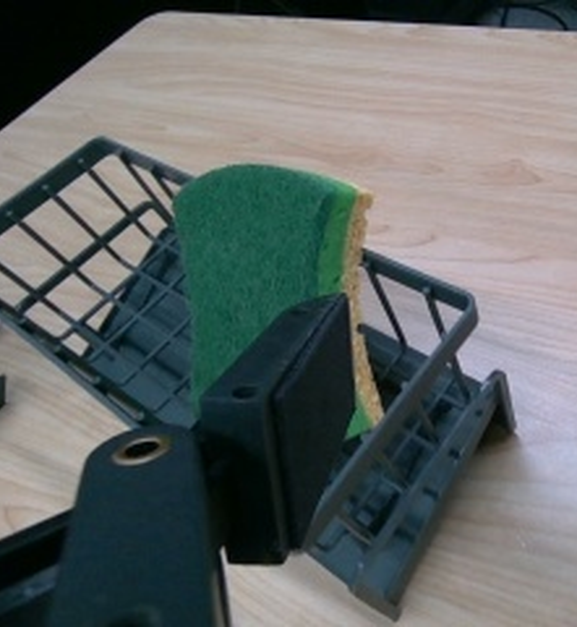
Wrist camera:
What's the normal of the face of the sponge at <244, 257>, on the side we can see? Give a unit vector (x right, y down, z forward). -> (-0.73, 0.08, -0.68)
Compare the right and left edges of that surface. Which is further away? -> Left.
